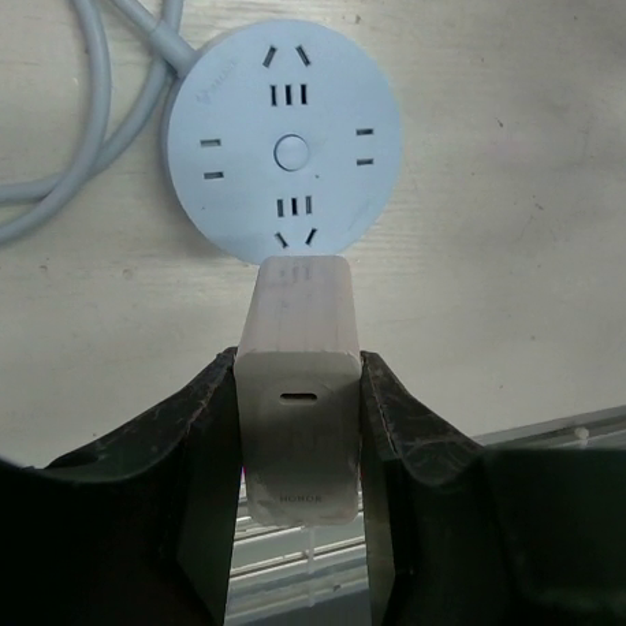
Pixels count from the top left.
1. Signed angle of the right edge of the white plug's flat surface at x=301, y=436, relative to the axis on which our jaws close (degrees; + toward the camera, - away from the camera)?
0
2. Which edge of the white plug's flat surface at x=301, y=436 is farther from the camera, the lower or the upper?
Lower
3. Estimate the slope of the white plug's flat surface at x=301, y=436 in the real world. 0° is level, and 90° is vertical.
20 degrees
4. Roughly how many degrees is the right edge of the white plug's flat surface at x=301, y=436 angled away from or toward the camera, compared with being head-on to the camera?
Toward by 3 degrees
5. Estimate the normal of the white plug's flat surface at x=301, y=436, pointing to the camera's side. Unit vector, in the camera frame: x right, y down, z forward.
x=-0.03, y=0.37, z=-0.93
